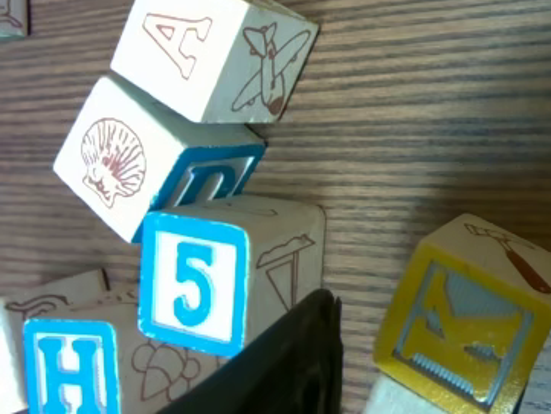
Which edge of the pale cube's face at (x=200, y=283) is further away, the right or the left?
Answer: Left.
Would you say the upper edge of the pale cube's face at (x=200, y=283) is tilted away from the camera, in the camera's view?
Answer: No.
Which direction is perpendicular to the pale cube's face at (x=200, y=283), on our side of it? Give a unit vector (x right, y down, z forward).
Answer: (-0.59, 0.14, -0.79)
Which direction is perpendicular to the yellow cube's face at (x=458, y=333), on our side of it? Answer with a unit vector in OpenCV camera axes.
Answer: (-0.58, 0.07, -0.81)
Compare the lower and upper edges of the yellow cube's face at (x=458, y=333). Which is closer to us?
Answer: Upper.
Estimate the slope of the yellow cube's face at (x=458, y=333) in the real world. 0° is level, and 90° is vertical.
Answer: 4 degrees.
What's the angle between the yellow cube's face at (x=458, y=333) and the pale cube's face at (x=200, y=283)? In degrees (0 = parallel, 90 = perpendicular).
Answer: 4 degrees.
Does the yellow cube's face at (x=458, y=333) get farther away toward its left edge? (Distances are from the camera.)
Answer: Yes.
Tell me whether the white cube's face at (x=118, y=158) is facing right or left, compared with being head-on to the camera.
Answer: Left.
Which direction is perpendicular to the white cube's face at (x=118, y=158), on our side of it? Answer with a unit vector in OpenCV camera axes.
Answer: (-0.60, 0.15, -0.79)
